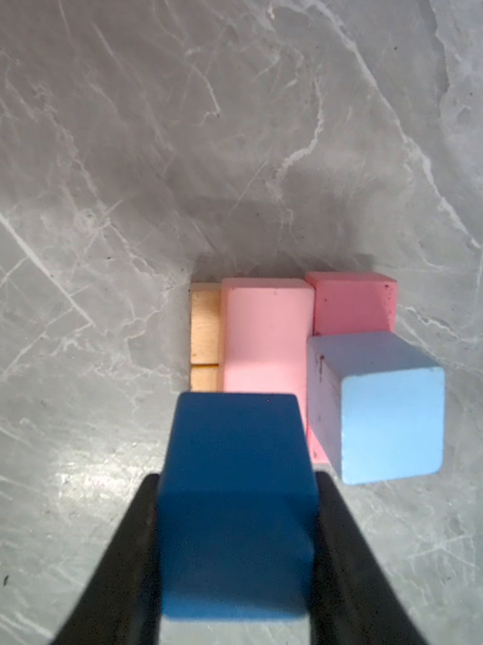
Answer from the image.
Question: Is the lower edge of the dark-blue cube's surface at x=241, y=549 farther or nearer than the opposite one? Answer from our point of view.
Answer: farther

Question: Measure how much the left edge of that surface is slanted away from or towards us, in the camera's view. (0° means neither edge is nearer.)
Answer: 1 deg away

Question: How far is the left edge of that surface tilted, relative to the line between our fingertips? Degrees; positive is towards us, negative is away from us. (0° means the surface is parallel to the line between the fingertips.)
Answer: -2

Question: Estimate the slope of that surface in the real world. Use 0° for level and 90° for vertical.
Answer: 10 deg

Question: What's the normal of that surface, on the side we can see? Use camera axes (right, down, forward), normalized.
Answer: [-0.01, 0.25, -0.97]

